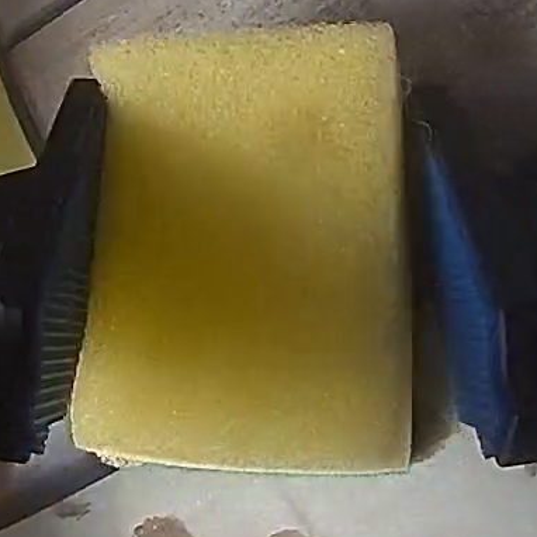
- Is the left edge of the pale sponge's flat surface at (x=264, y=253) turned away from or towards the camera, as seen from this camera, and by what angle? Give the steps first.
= Normal (right, down, forward): (-0.13, -0.07, -0.99)
Result: Away from the camera by 8 deg
